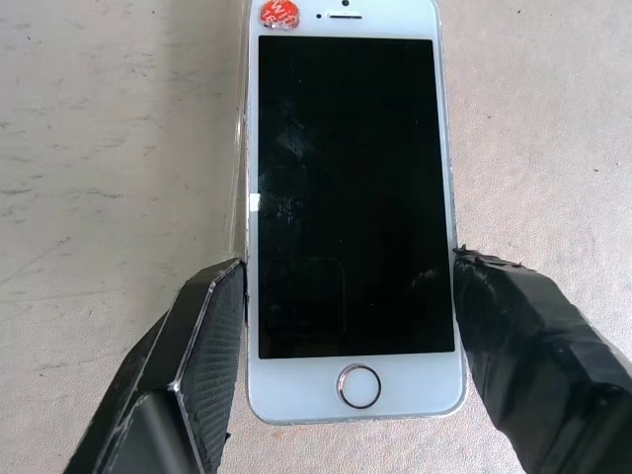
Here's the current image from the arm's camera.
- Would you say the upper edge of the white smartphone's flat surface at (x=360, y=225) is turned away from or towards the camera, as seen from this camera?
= away
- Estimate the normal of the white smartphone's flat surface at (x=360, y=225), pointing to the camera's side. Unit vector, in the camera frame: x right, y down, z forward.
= (0.04, -0.17, -0.98)
